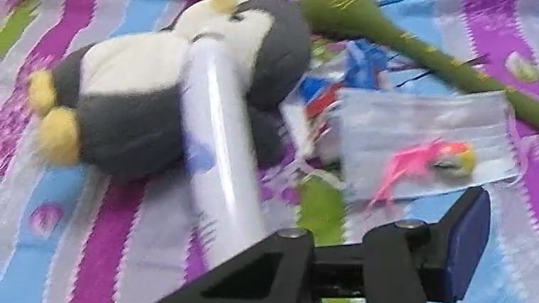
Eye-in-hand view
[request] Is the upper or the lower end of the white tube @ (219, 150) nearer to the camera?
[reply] Lower
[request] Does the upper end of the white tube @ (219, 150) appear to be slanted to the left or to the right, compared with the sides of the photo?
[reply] Left
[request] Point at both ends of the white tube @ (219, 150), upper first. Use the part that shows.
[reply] (208, 34) and (242, 263)
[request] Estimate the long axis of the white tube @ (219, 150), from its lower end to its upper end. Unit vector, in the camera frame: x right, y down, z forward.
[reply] (-0.17, -0.87, 0.46)
